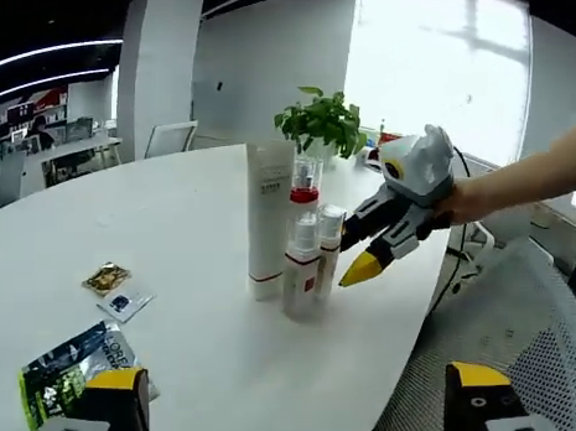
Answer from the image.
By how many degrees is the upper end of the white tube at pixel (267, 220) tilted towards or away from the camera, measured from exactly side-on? 24 deg towards the camera
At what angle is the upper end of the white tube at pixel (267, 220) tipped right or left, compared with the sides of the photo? 3 deg right
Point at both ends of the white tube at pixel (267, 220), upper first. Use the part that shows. (273, 141) and (264, 299)
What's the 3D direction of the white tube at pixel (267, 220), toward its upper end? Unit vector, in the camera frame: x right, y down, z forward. [0.09, -0.93, -0.35]
